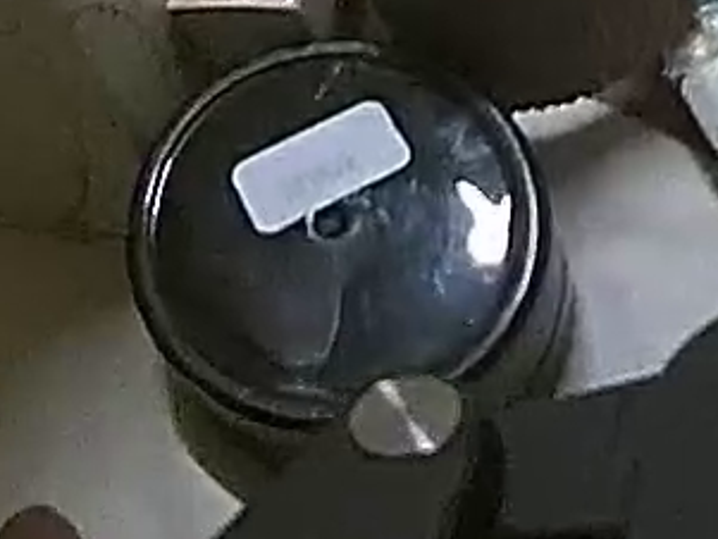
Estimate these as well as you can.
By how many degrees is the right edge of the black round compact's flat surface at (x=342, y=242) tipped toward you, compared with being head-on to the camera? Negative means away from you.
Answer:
20
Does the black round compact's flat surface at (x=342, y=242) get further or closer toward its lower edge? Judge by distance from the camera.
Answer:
Closer
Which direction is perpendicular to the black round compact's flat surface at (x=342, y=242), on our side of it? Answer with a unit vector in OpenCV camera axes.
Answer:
[-0.30, -0.42, -0.86]
